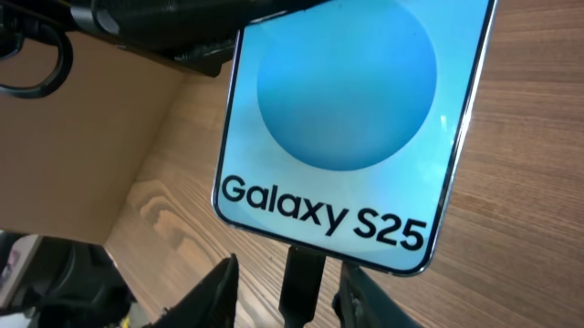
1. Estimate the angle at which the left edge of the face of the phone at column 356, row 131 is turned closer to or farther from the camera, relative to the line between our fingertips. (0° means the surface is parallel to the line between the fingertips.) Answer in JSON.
{"direction": "farther", "degrees": 19}
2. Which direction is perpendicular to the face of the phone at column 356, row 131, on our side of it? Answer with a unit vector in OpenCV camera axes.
x=-0.32, y=0.01, z=-0.95
